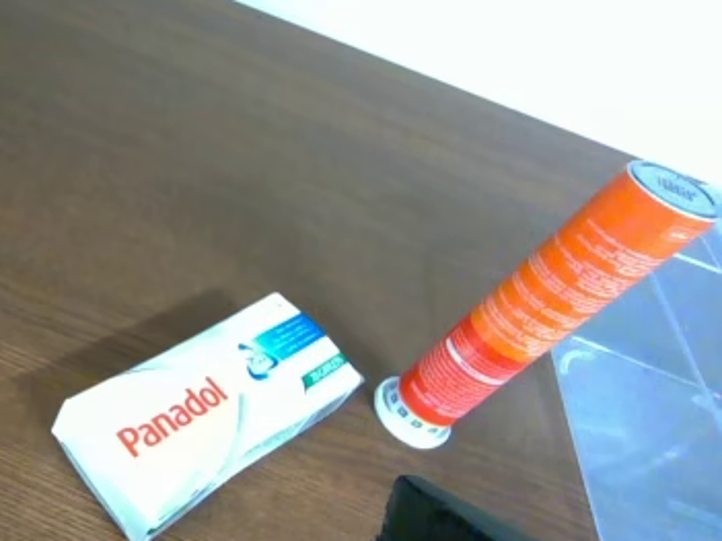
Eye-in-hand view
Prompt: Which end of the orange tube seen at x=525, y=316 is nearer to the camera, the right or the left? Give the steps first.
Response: Ends: right x=693, y=180; left x=389, y=428
Axis, left to right (right, down, forward): x=0.50, y=-0.65, z=-0.58
Result: Right

